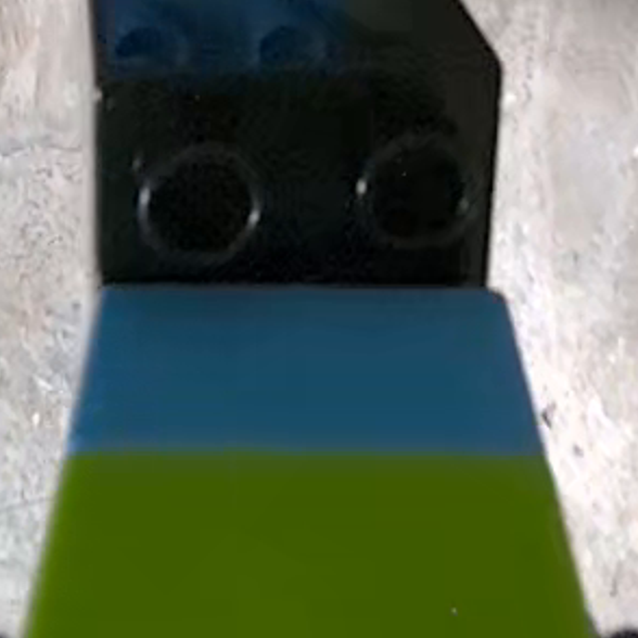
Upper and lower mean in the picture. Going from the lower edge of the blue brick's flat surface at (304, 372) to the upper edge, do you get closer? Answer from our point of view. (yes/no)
no

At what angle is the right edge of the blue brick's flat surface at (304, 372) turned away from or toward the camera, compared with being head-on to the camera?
1 deg away from the camera

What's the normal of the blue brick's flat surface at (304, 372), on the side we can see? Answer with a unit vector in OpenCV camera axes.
x=0.01, y=-0.85, z=-0.52

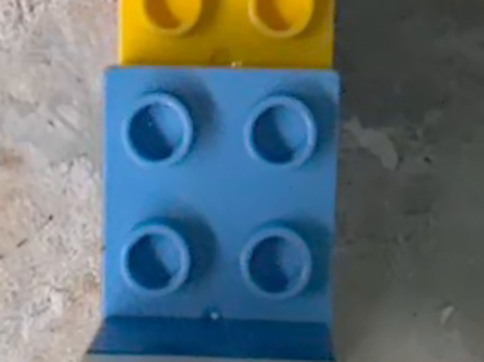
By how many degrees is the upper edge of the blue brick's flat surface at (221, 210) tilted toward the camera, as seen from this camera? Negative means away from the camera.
7

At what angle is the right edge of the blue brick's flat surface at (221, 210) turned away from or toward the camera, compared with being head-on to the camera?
6 deg toward the camera

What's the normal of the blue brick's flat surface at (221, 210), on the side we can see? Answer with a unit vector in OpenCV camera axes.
x=-0.08, y=0.10, z=-0.99

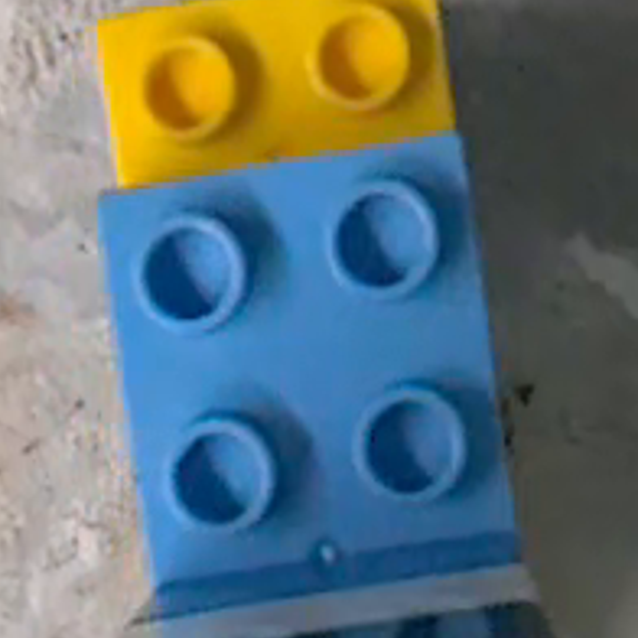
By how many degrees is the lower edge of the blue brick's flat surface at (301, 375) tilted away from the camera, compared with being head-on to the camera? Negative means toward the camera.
2

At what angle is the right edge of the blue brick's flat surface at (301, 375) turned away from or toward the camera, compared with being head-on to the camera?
2 deg toward the camera

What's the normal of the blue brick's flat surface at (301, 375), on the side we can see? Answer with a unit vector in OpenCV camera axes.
x=-0.03, y=0.01, z=-1.00

